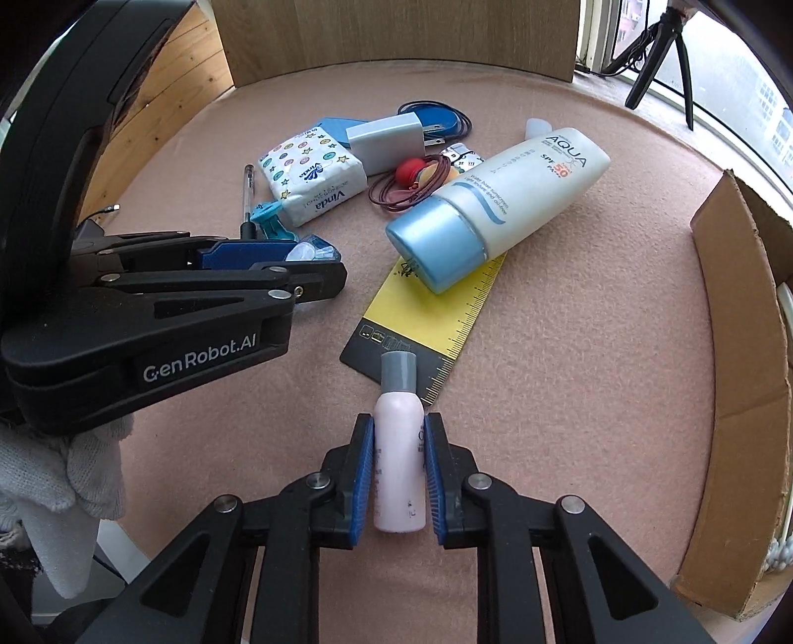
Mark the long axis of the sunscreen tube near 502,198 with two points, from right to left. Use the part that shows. 596,138 and 408,266
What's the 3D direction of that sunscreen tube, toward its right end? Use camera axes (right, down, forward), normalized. [0.79, -0.62, 0.01]
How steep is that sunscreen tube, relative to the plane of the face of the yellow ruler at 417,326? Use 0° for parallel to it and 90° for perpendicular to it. 7°
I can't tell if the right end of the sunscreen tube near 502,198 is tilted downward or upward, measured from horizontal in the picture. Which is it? Upward
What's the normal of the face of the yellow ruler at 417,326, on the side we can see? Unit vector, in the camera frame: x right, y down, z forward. [-0.16, -0.41, -0.90]
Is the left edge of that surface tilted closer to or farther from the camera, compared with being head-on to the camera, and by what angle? 6° farther from the camera
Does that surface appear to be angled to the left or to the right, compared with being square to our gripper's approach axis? To the left
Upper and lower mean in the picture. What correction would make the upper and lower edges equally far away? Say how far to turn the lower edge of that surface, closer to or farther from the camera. Turn it 24° farther from the camera
